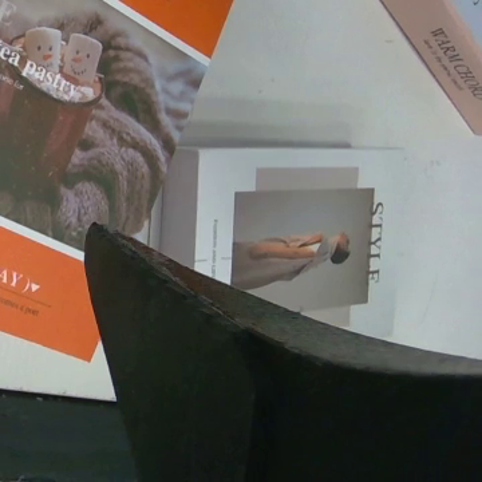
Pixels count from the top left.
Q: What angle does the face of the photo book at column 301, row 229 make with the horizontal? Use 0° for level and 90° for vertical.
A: 2°.
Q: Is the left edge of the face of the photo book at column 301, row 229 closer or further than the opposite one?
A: Closer.
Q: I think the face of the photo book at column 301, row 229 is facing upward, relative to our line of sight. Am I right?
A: No.
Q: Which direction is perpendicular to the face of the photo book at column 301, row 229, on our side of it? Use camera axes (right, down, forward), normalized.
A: (0.76, 0.14, -0.63)
